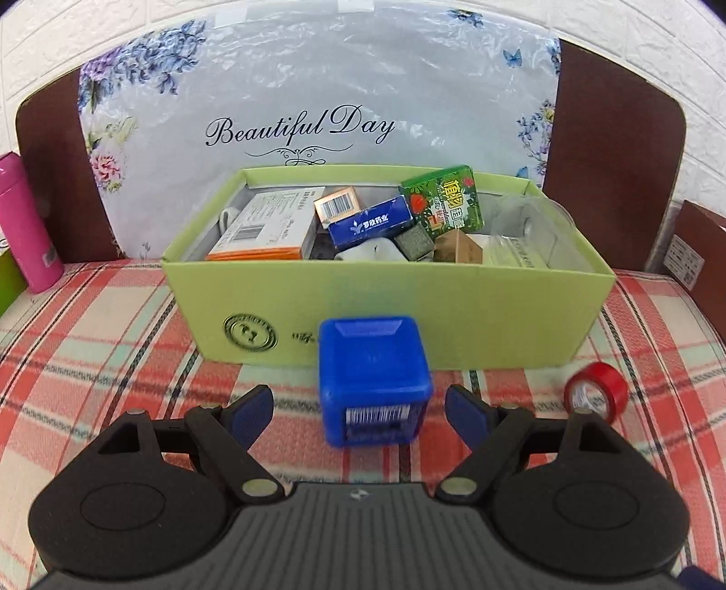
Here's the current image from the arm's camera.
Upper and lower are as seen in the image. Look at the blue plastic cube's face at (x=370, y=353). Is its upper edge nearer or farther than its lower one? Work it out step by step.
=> Normal (right, down, forward): x=0.01, y=-0.75, z=-0.66
Result: farther
